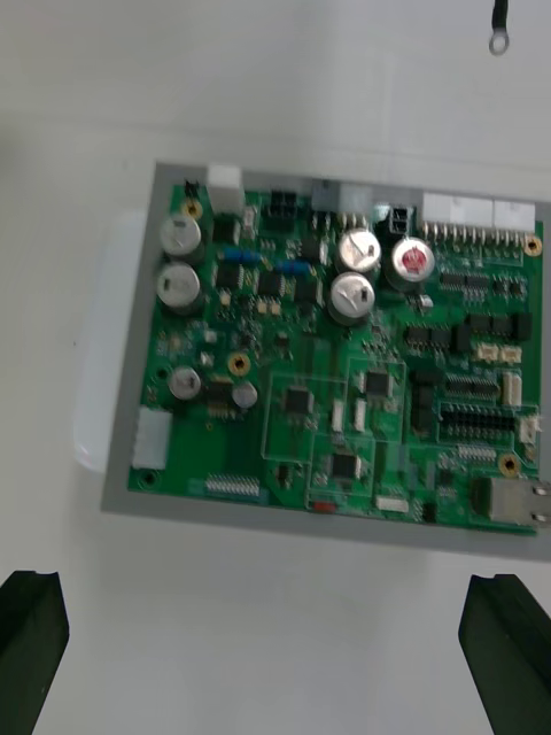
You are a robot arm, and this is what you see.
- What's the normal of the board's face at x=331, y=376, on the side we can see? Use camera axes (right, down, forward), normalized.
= [-0.01, -0.13, -0.99]
